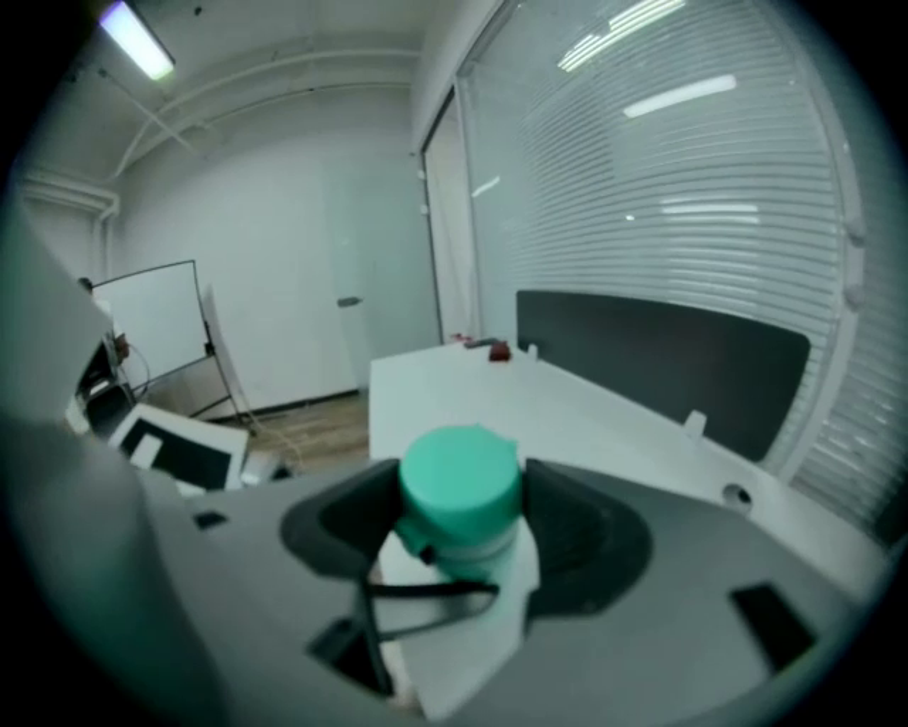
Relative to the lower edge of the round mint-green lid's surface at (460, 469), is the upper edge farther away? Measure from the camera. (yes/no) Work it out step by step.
Normal (right, down, forward): x=0.00, y=-0.84, z=-0.55
Result: Yes.
